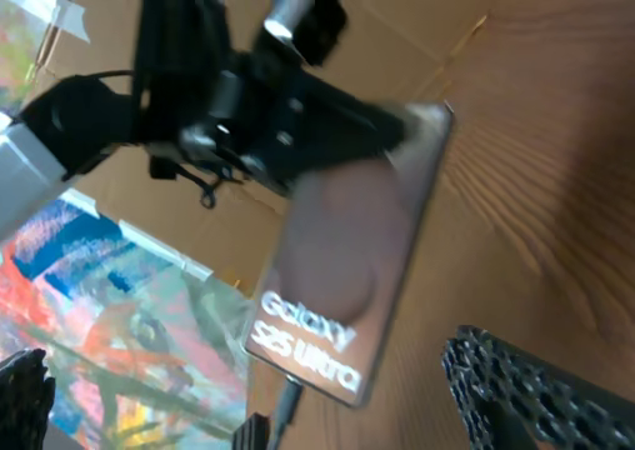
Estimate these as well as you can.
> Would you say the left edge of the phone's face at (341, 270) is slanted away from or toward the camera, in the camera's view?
away
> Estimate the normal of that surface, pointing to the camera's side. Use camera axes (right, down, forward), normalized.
[-0.33, -0.20, -0.92]
